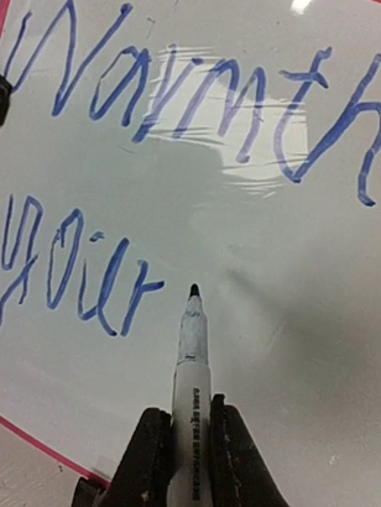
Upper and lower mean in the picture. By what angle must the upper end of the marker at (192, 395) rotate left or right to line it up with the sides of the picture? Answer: Turn it left by 1 degree.
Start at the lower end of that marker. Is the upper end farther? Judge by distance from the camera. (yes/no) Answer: Yes.
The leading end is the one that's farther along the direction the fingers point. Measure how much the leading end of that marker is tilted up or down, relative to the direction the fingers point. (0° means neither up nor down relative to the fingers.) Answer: Down by 6 degrees.
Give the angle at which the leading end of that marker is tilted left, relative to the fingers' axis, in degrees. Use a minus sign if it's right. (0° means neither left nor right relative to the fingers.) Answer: -1
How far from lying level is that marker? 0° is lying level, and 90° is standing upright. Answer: 26 degrees.
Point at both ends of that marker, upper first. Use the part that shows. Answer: (194, 285) and (190, 506)
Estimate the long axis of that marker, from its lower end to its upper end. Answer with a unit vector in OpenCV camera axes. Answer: (0.02, -0.44, 0.90)
